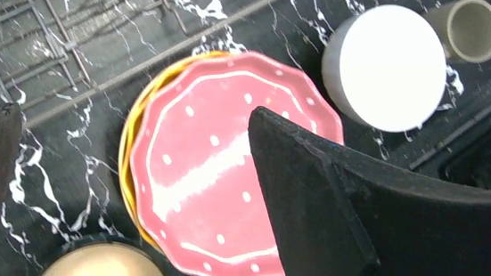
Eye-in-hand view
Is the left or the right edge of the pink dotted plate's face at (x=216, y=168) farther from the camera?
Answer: The right edge
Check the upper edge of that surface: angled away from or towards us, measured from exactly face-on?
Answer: Towards us
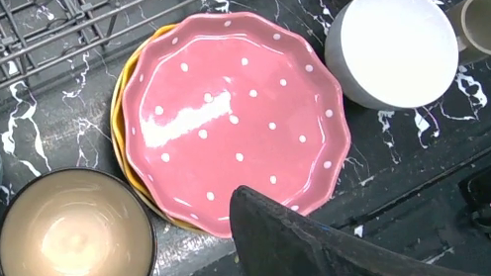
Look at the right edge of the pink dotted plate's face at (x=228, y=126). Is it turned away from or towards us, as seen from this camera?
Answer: Away from us
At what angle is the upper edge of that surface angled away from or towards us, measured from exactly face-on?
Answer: Away from us by 14°
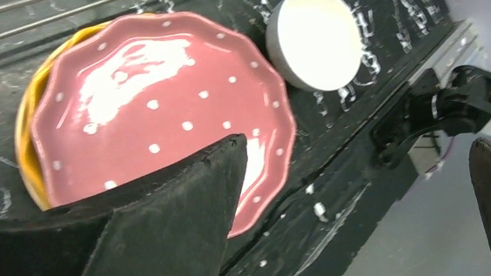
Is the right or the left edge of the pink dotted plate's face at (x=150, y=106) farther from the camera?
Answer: The right edge
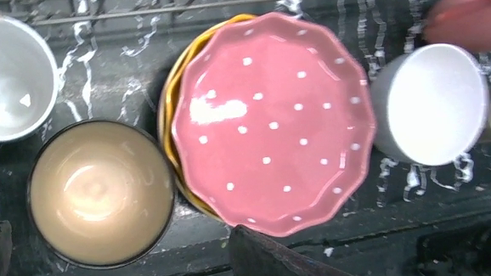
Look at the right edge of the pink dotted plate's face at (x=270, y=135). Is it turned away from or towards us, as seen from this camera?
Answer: Away from us
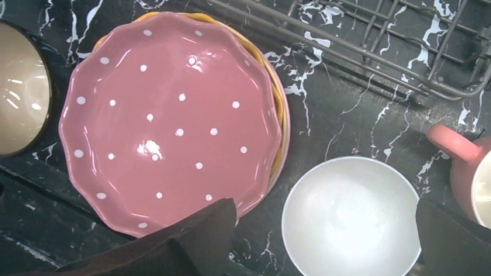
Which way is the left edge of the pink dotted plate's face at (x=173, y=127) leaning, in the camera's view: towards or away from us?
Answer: Away from us
